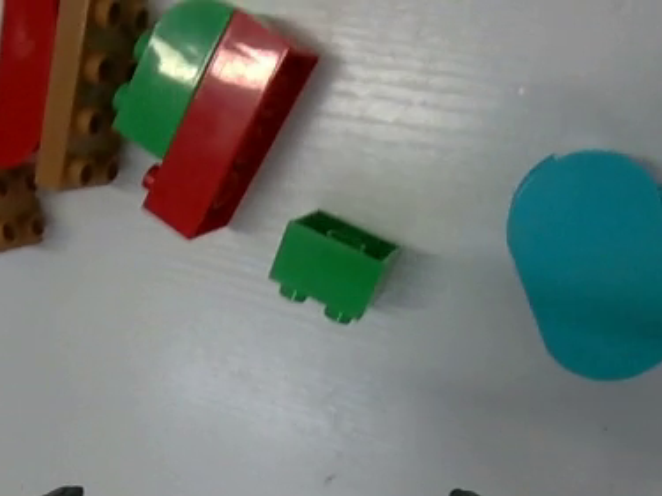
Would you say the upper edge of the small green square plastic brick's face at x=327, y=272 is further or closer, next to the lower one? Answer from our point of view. Closer.
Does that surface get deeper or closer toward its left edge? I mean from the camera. Deeper.
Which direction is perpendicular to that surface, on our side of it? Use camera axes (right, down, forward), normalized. x=-0.22, y=0.11, z=-0.97
